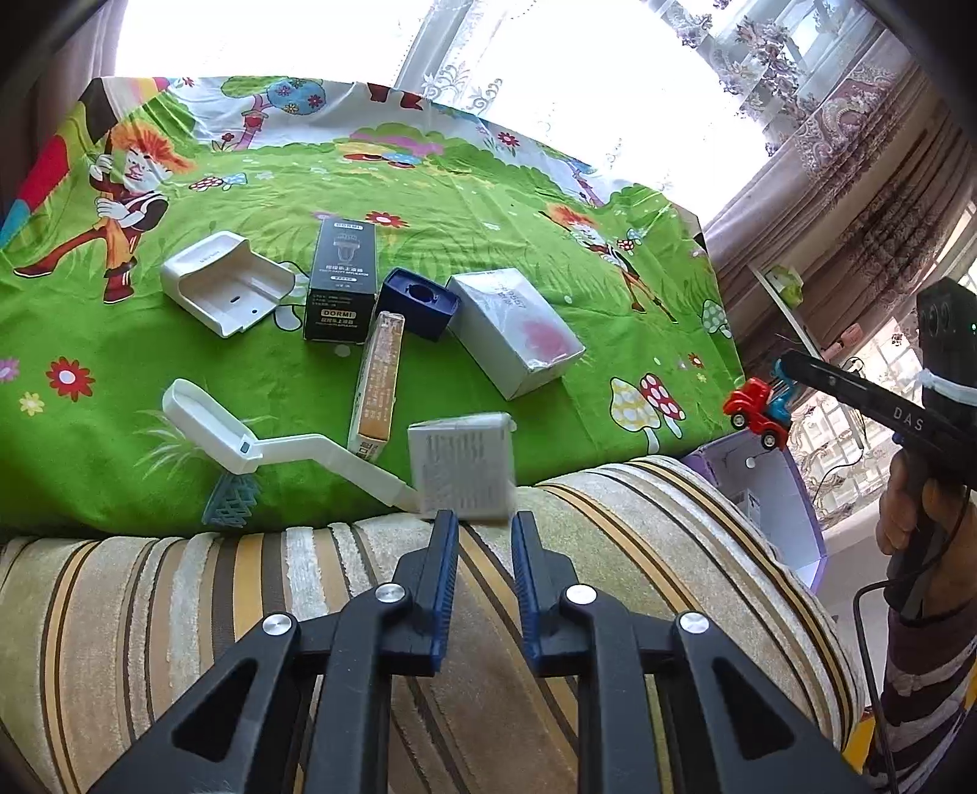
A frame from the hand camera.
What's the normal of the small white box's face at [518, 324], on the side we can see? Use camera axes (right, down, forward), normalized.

[0.42, -0.54, -0.72]

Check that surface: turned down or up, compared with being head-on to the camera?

Up

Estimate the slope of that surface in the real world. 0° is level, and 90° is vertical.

1 degree

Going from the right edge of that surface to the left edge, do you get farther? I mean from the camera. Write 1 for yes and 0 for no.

0

